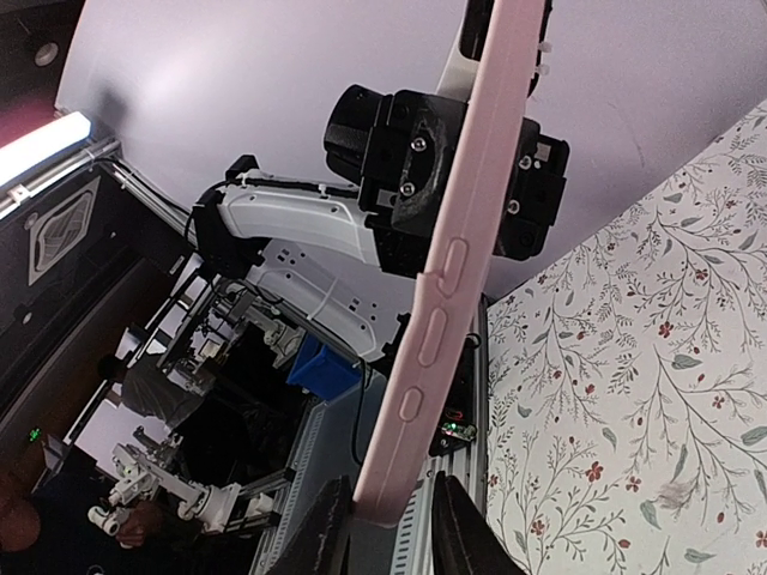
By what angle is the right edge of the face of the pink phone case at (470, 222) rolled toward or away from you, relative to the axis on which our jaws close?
Away from me by 3°
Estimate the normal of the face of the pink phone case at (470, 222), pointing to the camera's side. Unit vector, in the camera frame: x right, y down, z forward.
x=0.04, y=0.02, z=-1.00
